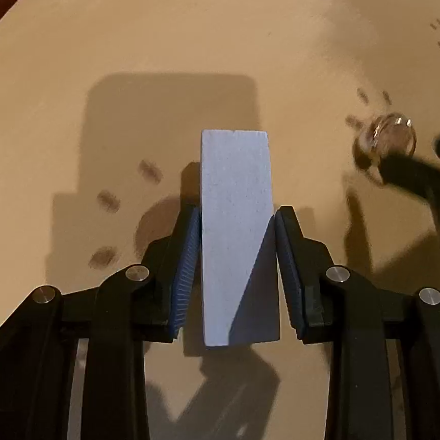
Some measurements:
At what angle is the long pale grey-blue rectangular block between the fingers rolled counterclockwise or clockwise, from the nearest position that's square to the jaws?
3° CCW
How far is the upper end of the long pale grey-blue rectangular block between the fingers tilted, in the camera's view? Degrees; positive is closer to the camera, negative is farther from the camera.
-6
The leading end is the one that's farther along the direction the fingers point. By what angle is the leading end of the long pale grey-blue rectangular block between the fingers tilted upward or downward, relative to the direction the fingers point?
50° up
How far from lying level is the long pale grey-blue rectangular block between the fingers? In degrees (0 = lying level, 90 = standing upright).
2°
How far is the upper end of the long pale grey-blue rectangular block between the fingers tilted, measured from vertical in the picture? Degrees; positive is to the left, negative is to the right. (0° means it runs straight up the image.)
3
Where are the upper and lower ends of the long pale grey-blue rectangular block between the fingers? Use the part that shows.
(233, 128) and (243, 346)
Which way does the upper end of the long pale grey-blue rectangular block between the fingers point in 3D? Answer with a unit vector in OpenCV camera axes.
(-0.03, -0.99, 0.16)
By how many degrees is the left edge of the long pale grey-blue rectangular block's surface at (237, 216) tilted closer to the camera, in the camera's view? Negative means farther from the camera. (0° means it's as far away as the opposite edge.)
11
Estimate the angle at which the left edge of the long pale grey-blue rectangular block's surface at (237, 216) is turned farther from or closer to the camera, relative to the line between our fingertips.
10° closer
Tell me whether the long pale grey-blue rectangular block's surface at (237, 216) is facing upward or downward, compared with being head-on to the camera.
Up
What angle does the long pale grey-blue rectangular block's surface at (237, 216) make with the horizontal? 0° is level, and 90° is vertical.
5°
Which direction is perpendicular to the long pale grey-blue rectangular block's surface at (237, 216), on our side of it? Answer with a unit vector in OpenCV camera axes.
(0.14, -0.17, -0.97)
